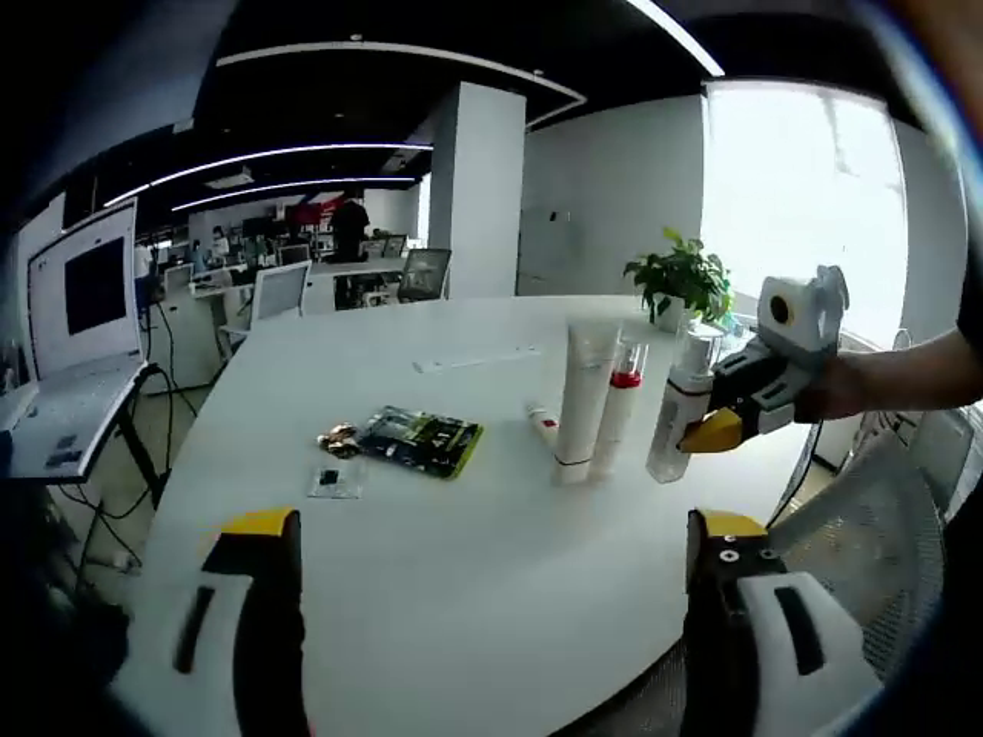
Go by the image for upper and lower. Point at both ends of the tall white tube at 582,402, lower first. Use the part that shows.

566,485 and 595,319

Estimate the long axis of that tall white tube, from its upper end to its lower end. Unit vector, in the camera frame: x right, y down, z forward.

x=-0.04, y=0.93, z=0.37

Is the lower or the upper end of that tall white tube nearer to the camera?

Upper

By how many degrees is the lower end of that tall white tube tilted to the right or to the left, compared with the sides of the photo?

Left by 10°

